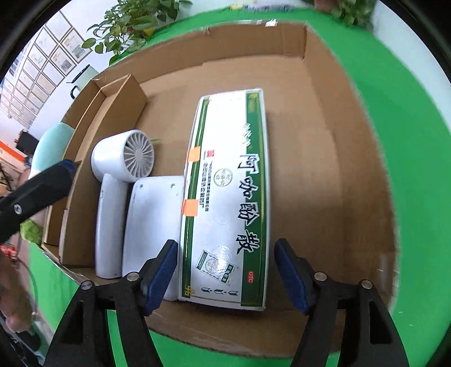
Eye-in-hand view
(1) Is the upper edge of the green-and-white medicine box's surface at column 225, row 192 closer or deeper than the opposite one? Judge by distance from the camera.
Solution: Deeper.
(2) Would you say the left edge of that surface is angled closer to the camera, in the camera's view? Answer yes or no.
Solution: No.
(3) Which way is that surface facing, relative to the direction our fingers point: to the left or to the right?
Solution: To the left.
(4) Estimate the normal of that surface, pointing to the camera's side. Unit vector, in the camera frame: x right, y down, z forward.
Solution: x=-0.15, y=-0.34, z=-0.93
